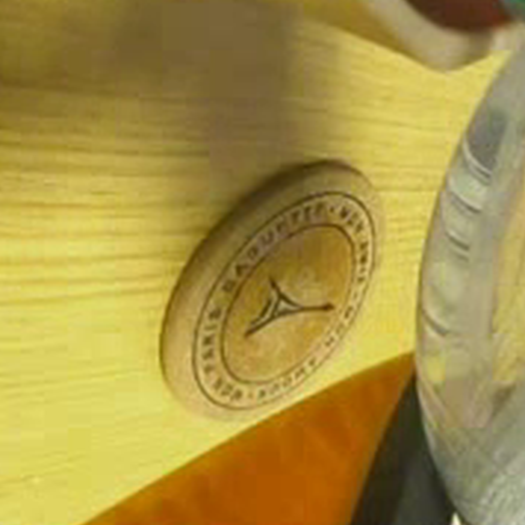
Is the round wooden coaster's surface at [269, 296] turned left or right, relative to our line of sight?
Right
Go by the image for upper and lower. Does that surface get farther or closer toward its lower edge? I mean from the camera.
Farther
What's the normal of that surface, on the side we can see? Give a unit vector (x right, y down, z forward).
[0.73, 0.42, -0.54]
